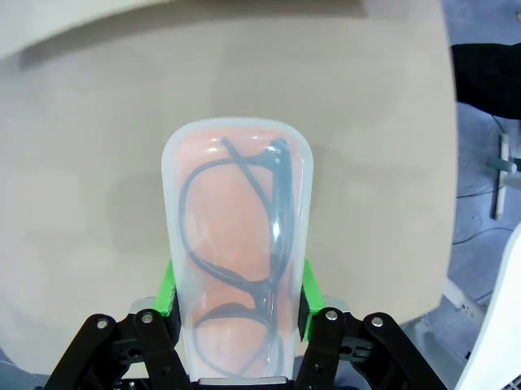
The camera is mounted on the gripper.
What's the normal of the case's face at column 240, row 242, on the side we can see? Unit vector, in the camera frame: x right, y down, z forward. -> x=0.05, y=0.15, z=-0.99
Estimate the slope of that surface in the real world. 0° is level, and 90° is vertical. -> 9 deg
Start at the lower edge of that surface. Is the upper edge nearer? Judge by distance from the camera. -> Yes
